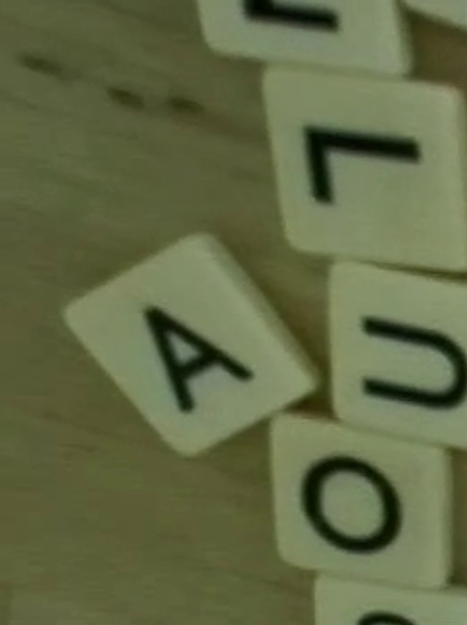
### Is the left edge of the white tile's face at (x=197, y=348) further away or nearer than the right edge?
Further away

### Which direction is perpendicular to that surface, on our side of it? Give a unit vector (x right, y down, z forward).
x=-0.50, y=0.22, z=-0.84

